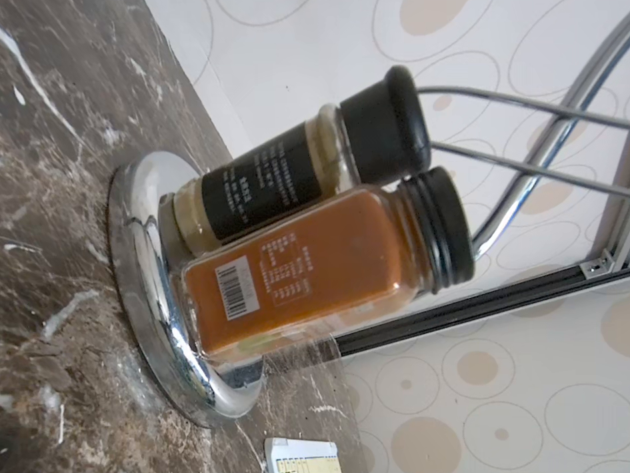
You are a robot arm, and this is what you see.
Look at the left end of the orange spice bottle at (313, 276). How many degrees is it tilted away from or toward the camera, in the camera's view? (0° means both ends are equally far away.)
Away by 4°
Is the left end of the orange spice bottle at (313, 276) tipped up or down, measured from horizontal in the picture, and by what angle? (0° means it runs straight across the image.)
Down by 21°
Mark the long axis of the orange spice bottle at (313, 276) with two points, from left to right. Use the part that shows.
(189, 323) and (465, 218)
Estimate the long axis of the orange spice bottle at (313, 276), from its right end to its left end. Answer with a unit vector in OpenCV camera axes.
x=-0.94, y=0.34, z=0.04
